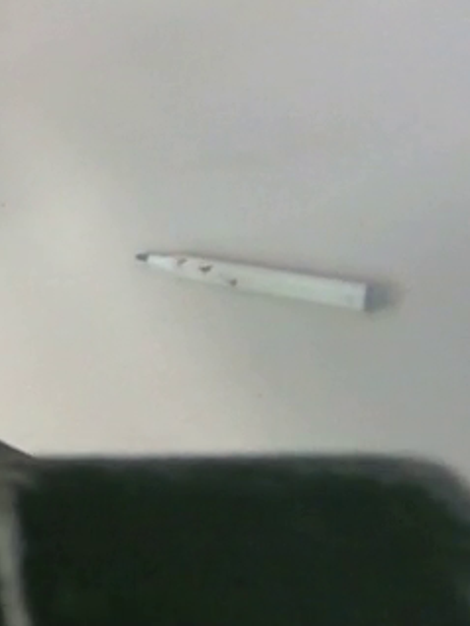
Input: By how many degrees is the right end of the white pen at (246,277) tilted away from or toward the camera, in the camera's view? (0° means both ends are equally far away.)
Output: 14 degrees toward
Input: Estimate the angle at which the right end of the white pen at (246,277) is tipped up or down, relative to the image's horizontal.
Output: 10 degrees down
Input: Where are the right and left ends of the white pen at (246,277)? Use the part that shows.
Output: (368,298) and (137,259)
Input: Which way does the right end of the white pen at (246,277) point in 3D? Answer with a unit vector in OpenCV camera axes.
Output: (0.95, 0.18, -0.24)
